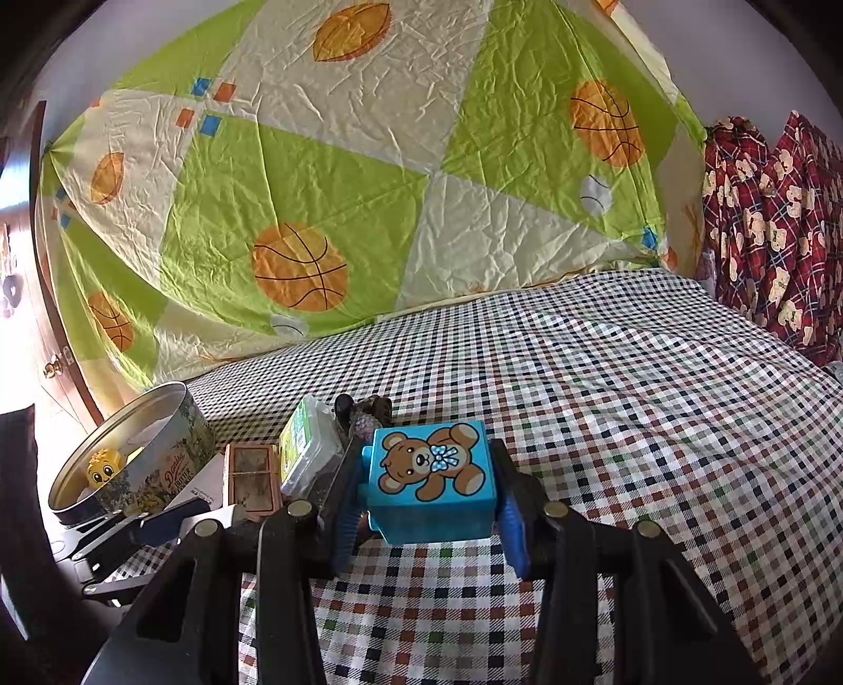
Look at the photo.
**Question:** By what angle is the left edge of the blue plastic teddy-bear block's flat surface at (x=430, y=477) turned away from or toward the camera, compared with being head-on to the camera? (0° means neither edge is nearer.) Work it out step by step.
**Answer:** Normal (right, down, forward): (-0.11, -0.81, -0.57)
Result: away by 6°

